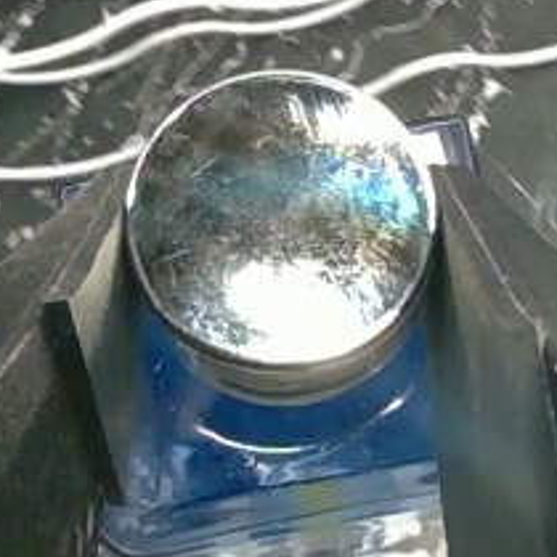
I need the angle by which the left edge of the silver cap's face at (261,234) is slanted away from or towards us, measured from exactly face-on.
1 degree towards.
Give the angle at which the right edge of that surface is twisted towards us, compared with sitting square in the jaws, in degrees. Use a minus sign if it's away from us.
-2
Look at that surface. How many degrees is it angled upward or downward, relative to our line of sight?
15 degrees up.
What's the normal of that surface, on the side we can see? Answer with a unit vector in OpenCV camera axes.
x=0.02, y=-0.23, z=-0.97
